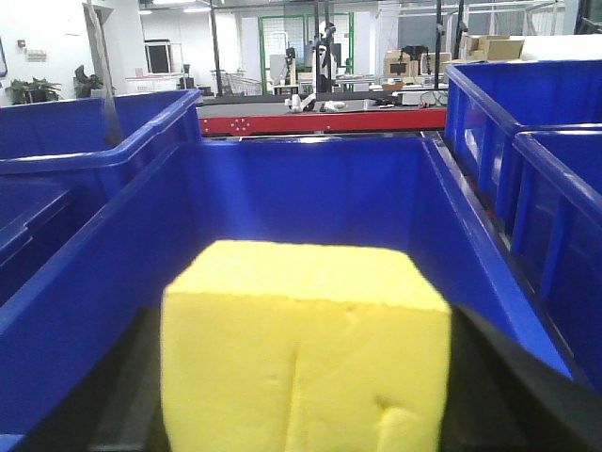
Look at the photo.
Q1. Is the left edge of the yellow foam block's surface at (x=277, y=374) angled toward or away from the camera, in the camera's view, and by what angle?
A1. 7 deg away from the camera

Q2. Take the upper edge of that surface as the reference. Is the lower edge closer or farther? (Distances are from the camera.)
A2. farther

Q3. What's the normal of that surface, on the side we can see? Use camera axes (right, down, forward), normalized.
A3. [-0.05, 0.25, -0.97]

